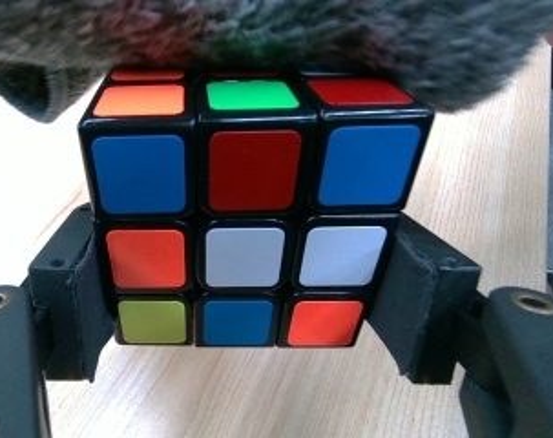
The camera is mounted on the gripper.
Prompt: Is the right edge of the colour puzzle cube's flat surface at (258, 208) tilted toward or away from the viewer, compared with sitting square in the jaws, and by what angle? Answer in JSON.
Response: {"direction": "none", "degrees": 0}

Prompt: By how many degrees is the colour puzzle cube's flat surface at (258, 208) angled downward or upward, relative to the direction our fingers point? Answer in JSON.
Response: {"direction": "down", "degrees": 14}

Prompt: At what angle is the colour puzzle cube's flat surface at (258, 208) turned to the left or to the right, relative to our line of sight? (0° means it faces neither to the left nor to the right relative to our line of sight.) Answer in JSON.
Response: {"direction": "right", "degrees": 9}

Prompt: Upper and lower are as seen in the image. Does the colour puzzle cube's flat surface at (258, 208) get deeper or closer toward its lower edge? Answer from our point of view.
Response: Deeper

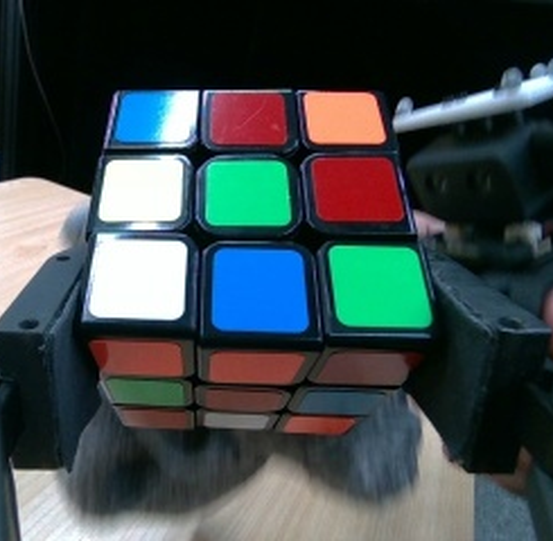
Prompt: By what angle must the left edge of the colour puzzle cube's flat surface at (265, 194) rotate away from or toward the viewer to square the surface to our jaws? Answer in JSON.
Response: {"turn": "toward", "degrees": 2}

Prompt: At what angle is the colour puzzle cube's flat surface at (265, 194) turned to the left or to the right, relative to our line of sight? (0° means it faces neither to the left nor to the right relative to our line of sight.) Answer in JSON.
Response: {"direction": "right", "degrees": 6}

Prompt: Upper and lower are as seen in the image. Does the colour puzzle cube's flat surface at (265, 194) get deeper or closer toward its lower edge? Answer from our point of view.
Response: Closer

